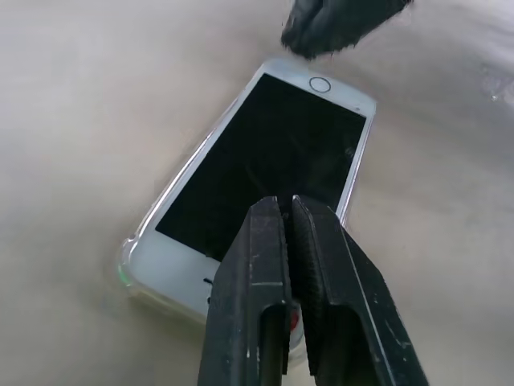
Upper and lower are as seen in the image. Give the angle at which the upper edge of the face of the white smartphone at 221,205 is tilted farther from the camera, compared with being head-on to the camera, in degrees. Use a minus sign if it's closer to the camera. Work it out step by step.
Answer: Normal (right, down, forward): [0.21, -0.58, -0.78]
Result: 34
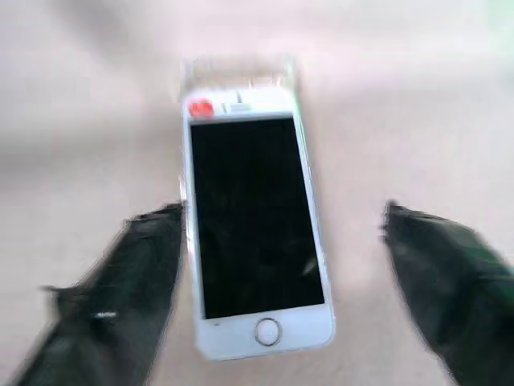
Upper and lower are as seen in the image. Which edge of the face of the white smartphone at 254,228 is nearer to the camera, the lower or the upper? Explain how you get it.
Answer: Normal (right, down, forward): [0.12, -0.30, -0.95]
Result: the lower edge
